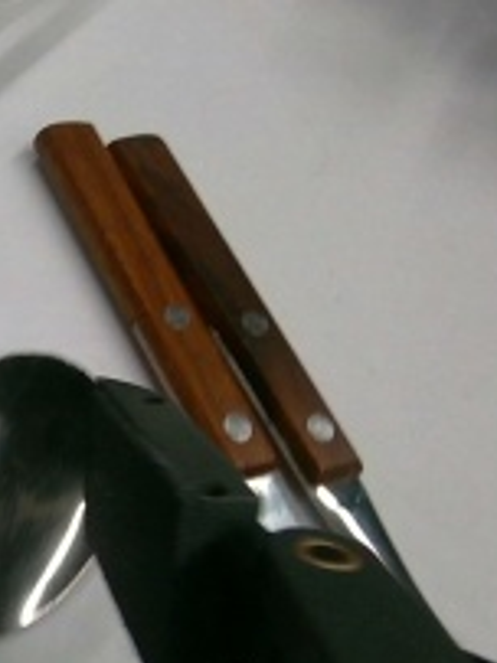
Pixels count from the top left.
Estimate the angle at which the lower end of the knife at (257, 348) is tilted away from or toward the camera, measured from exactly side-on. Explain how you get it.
Ends: lower (399, 586); upper (128, 133)
Axis, upper to lower (right, down, forward): x=0.47, y=0.84, z=-0.28
Result: Toward by 17 degrees
